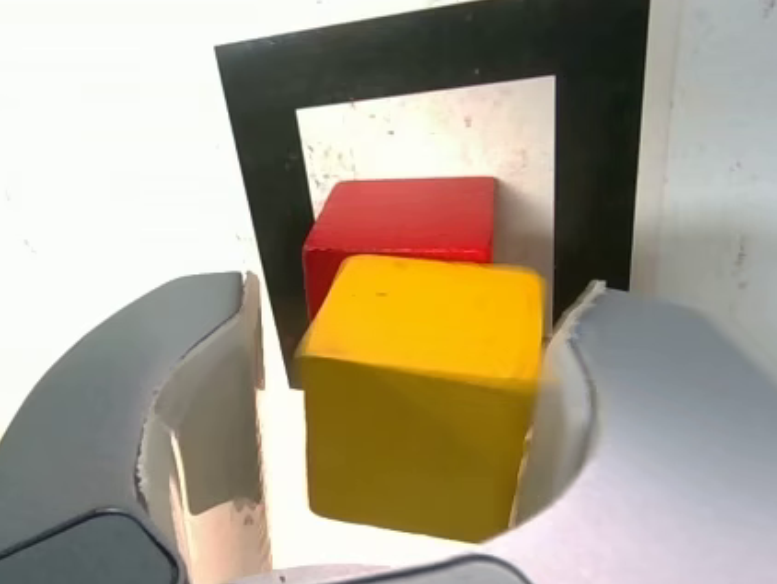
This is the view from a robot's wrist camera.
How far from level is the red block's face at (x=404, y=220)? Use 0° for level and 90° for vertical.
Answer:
88 deg
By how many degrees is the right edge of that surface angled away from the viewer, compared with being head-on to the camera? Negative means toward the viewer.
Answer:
-7
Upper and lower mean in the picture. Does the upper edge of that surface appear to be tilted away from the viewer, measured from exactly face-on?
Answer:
yes
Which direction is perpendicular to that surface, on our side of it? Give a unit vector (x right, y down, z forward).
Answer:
x=-0.05, y=-0.85, z=-0.52
